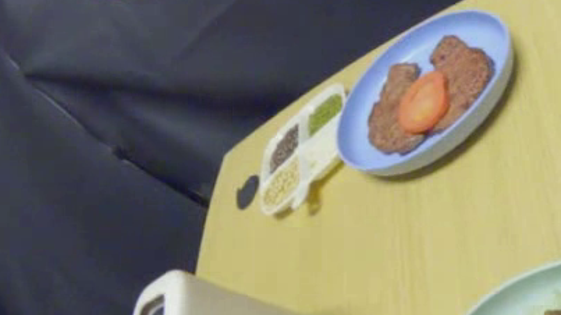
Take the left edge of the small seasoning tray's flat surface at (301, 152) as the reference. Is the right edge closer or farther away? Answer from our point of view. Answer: Closer
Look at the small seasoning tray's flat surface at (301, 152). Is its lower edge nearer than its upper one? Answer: Yes
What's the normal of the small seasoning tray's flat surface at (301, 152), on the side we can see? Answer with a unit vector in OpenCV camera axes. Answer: (-0.77, -0.50, -0.38)
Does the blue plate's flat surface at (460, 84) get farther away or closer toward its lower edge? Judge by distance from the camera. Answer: Closer
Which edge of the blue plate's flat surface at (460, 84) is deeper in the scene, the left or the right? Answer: Left
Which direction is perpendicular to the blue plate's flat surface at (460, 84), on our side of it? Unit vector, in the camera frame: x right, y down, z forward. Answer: (-0.78, -0.47, -0.40)
